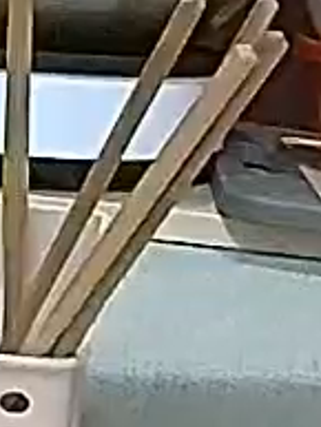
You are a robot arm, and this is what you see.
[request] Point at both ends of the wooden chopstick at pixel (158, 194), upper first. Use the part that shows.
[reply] (273, 31) and (40, 356)
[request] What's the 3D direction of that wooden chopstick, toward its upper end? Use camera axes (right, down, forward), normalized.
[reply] x=0.49, y=-0.67, z=-0.56
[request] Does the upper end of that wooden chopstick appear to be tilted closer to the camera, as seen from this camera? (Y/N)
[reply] Y
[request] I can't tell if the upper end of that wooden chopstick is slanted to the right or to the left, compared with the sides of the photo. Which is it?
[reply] Right
